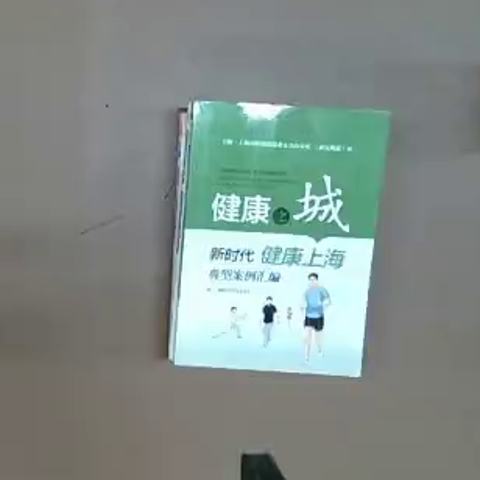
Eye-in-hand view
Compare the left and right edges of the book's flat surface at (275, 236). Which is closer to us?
left

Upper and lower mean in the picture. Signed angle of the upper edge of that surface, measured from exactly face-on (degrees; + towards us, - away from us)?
7

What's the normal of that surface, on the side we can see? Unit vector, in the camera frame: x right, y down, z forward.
(0.21, 0.12, -0.97)

